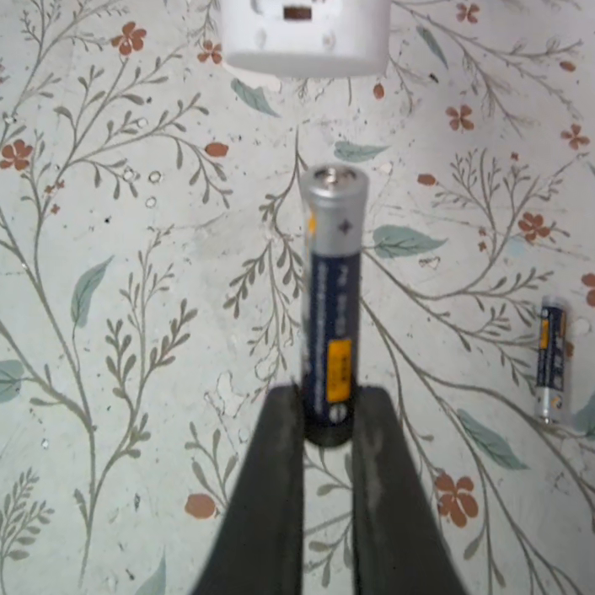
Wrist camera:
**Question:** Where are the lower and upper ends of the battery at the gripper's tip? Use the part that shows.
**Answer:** column 323, row 446 and column 339, row 164

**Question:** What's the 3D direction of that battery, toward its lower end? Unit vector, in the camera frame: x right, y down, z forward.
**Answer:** [-0.04, 0.88, 0.47]

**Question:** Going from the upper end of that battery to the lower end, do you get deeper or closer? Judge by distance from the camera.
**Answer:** deeper

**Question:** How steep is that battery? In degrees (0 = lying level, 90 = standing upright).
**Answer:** 40°

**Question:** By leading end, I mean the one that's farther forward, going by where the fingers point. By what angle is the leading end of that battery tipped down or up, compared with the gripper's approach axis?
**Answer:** 73° up

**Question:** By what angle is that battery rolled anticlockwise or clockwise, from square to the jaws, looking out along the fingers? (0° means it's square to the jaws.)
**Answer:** 3° clockwise

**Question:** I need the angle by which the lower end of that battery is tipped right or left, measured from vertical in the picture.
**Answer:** 3° left

